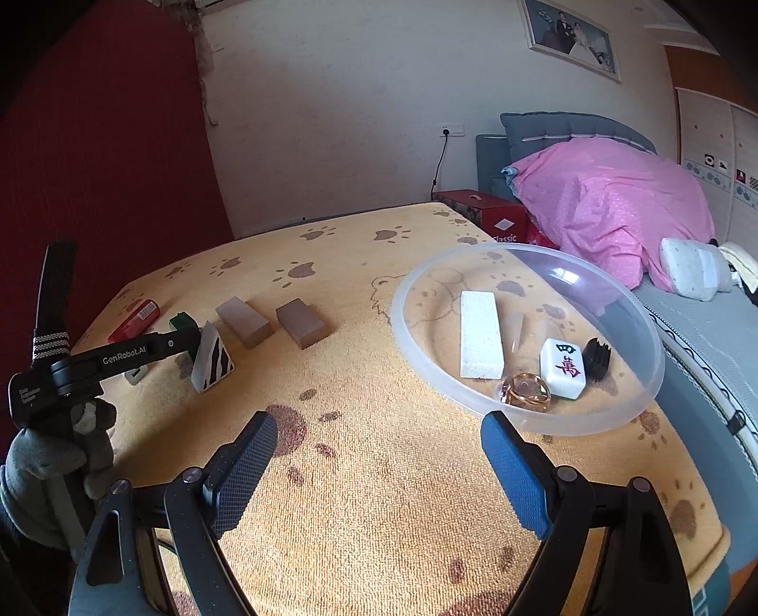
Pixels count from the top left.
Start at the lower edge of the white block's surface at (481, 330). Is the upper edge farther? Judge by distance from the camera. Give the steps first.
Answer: Normal (right, down, forward): x=-0.13, y=-0.81, z=-0.58
Result: Yes
